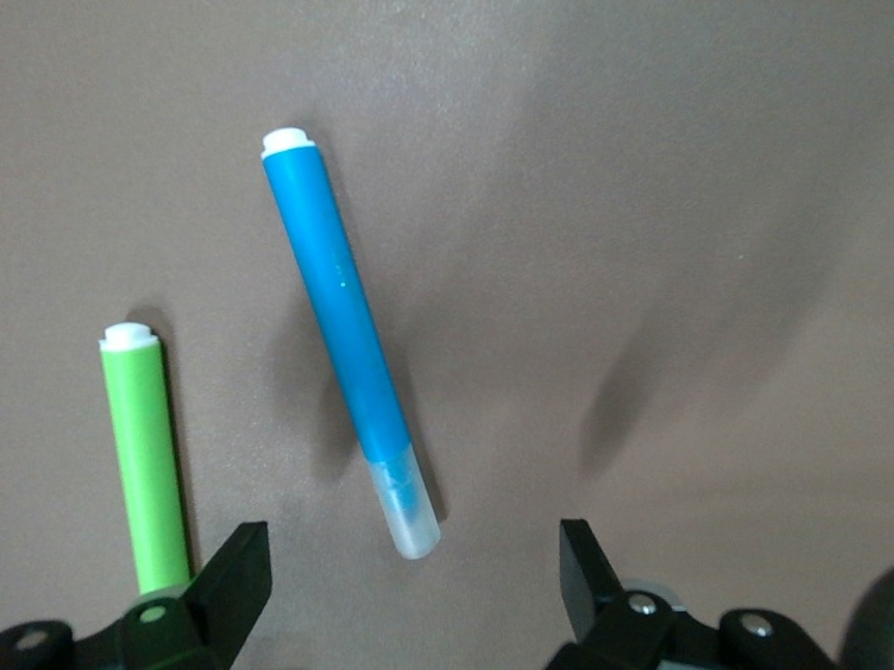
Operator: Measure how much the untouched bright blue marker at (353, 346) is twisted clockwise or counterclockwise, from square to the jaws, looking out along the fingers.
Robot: CCW by 15 degrees
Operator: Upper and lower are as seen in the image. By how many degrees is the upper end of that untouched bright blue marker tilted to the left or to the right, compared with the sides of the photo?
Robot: left by 18 degrees
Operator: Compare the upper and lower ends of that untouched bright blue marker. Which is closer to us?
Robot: upper
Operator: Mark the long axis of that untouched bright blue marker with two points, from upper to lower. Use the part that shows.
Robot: (283, 128) and (422, 557)
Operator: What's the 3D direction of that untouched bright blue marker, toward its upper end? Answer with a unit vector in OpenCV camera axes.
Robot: x=-0.26, y=-0.94, z=-0.22
